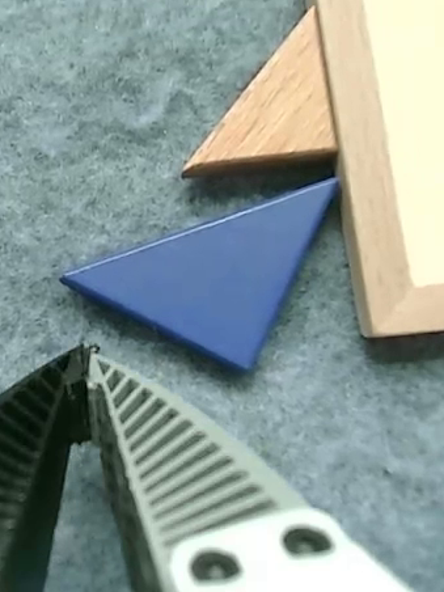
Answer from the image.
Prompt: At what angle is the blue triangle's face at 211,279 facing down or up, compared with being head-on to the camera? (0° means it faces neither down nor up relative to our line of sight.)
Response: 8° up

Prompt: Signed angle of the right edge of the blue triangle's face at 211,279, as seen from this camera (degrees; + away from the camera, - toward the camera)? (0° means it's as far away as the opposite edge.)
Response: 3

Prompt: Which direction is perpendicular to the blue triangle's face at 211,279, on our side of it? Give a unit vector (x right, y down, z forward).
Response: x=0.07, y=-0.11, z=-0.99

